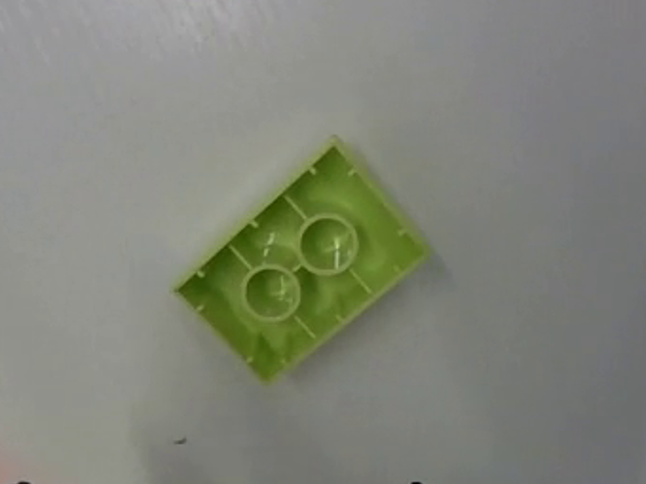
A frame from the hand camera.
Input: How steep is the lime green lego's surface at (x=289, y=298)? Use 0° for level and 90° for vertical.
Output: 3°.
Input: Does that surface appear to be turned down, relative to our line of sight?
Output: Yes.
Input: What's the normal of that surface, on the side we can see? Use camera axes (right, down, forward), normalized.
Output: x=0.00, y=0.17, z=-0.99
